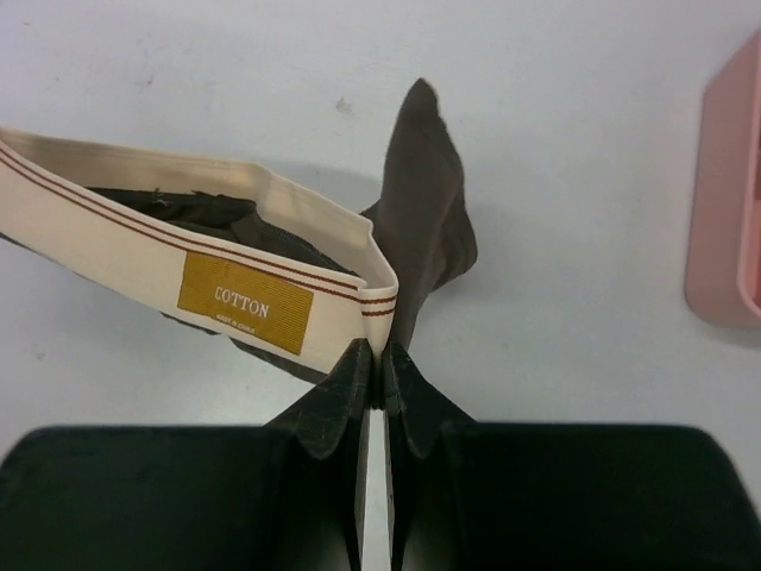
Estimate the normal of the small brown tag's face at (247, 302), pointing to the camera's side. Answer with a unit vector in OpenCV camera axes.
(-0.38, 0.06, -0.92)
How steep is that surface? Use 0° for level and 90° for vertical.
21 degrees
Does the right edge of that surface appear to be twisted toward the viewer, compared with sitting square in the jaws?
yes
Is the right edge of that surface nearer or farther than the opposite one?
nearer
